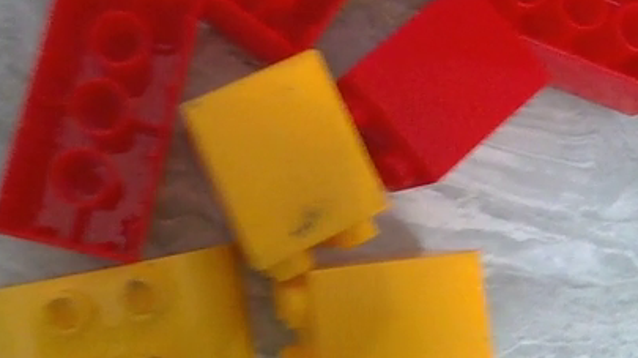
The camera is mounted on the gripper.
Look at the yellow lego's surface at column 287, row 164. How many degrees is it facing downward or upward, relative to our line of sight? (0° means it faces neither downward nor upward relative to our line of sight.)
Up by 6°.
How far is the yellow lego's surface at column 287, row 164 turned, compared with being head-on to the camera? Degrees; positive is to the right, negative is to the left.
9
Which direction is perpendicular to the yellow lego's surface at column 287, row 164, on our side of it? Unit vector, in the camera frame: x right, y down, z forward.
[0.21, -0.07, -0.98]
